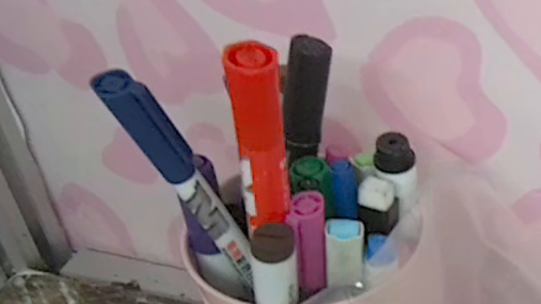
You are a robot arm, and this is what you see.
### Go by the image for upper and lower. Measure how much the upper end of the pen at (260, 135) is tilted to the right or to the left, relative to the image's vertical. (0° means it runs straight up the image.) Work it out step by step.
Ends: upper (248, 41); lower (272, 226)
Result: to the left by 7 degrees

